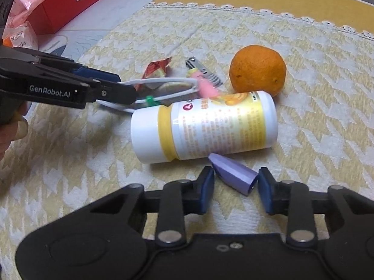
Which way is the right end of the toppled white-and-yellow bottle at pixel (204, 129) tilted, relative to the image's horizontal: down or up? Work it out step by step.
Ends: right (277, 116); left (132, 142)
Result: Up.

